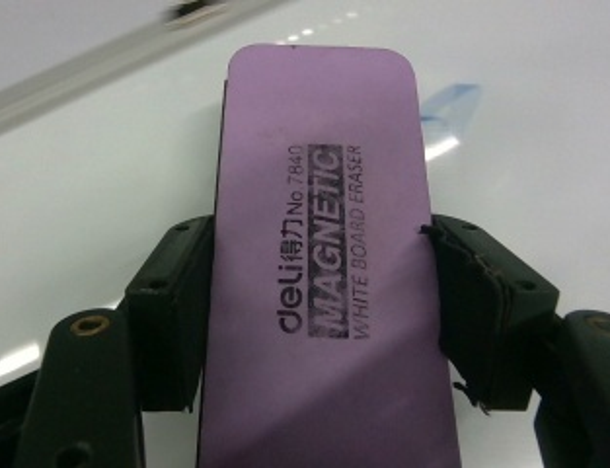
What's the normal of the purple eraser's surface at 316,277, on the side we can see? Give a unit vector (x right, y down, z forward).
[0.08, -0.34, -0.94]
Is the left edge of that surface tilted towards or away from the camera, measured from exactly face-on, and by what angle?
6 degrees towards.
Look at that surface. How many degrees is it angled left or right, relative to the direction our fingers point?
2 degrees right.
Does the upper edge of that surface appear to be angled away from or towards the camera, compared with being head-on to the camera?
Away.
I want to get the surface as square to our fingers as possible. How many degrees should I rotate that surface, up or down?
Turn it 37 degrees down.
